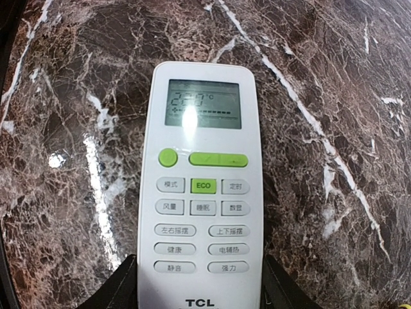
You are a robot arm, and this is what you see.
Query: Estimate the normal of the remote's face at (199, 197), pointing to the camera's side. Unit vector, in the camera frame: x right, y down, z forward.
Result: x=0.11, y=-0.28, z=-0.95
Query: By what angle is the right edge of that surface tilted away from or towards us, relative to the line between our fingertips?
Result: Away by 5 degrees.
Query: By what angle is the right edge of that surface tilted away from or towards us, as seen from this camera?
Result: Away by 5 degrees.
